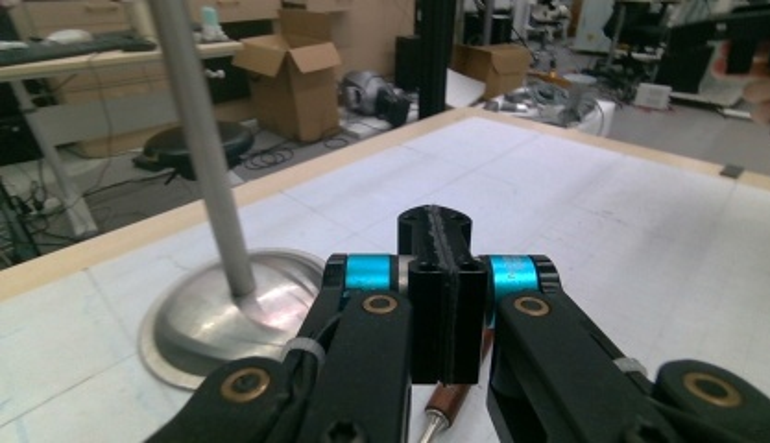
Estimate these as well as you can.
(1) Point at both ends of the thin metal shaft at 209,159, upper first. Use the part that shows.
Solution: 167,0 and 245,295
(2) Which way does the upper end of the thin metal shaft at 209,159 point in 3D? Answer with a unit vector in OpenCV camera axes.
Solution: [0.00, -0.84, -0.55]
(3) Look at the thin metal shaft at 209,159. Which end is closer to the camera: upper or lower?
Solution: the upper end
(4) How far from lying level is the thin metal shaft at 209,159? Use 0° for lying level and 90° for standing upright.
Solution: 88 degrees
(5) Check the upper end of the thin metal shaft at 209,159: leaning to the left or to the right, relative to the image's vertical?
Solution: to the left
